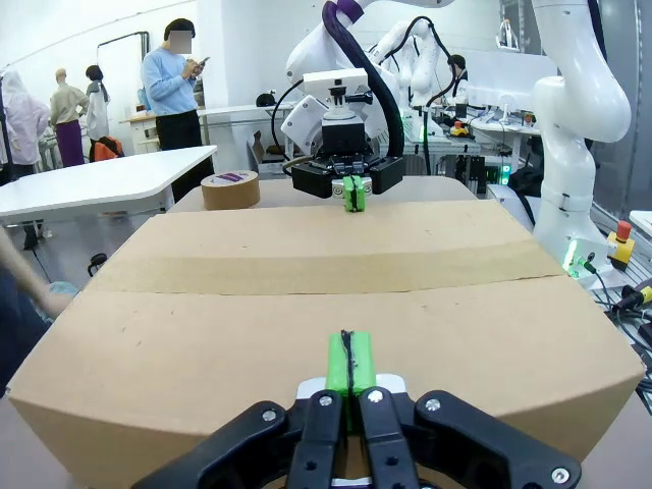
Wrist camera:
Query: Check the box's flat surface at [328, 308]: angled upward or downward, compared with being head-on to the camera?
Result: upward
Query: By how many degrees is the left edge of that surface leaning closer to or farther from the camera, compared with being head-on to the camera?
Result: 4 deg farther from the camera
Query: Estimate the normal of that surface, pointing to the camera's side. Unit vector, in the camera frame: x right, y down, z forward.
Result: x=-0.05, y=-0.89, z=-0.45
